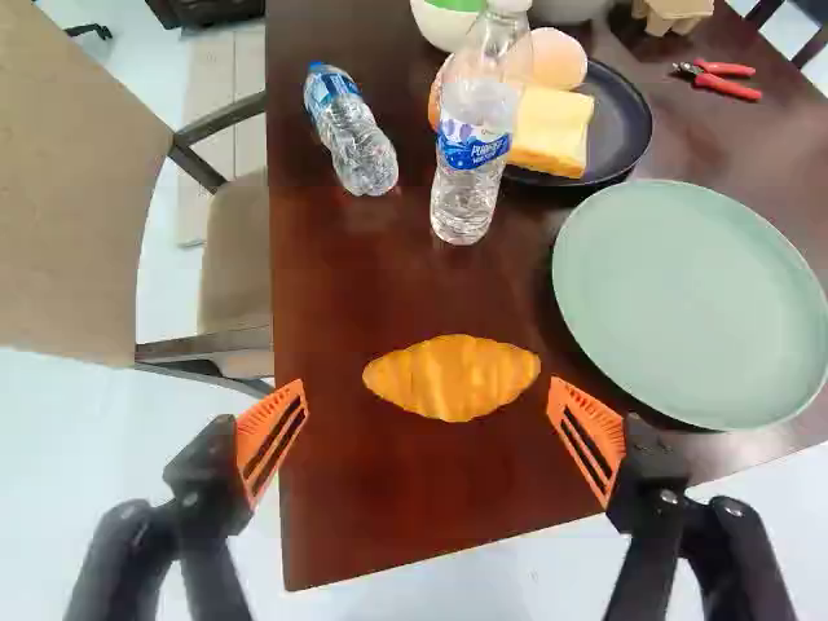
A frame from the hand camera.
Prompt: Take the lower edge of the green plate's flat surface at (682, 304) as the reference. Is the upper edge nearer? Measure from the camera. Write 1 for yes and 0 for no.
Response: 0

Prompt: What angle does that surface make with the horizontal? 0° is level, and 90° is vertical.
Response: 1 degree.

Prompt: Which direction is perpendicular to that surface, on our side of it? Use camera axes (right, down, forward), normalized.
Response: [-0.05, -0.39, -0.92]

